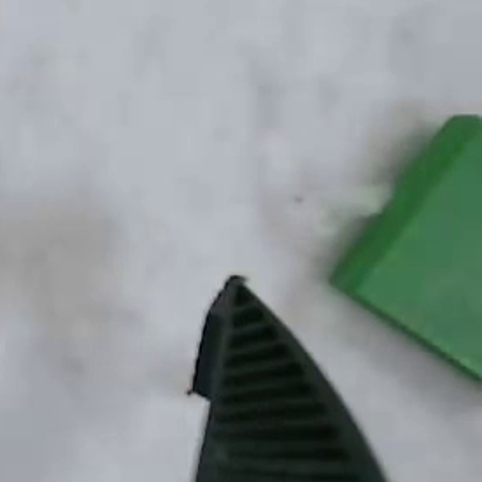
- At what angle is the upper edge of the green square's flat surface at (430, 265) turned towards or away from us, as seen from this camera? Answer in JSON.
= {"direction": "towards", "degrees": 8}
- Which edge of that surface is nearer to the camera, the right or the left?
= left
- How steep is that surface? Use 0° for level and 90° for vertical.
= 1°
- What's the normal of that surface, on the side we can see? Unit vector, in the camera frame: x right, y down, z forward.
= x=0.27, y=0.11, z=-0.96
